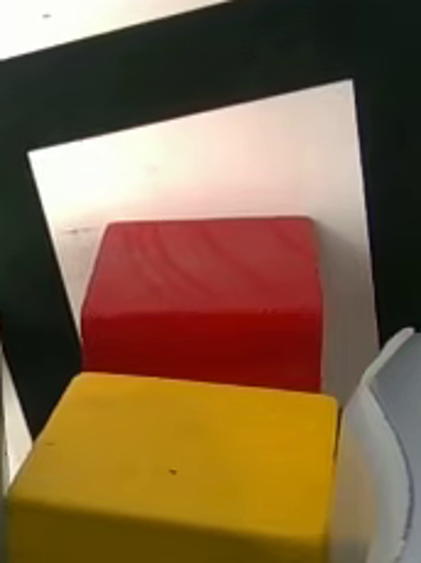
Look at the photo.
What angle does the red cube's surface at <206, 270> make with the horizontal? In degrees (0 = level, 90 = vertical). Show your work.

Normal (right, down, forward): (-0.04, -0.90, -0.43)
Up: (-0.01, 0.44, -0.90)
Result: 89 deg

